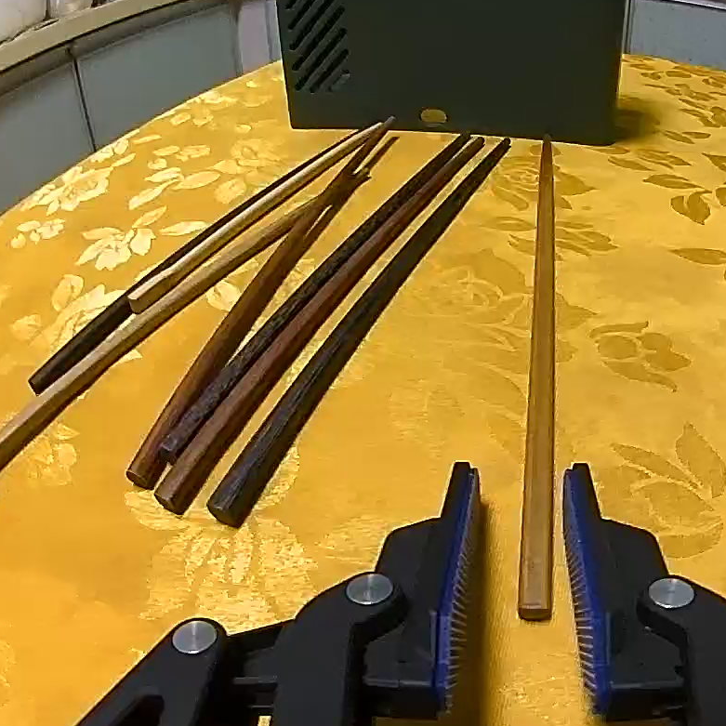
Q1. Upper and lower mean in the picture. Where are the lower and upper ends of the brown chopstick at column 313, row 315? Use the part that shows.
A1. column 164, row 506 and column 481, row 138

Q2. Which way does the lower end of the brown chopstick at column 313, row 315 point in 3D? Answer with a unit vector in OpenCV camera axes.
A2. x=-0.45, y=0.63, z=-0.63

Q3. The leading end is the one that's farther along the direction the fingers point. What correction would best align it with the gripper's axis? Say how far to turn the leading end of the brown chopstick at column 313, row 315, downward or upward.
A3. Turn it down by 24°.

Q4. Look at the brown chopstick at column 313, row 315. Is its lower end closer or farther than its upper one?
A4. Closer.

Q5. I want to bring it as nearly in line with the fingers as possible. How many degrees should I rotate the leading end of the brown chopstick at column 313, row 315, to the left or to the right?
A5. Turn it left by 16°.

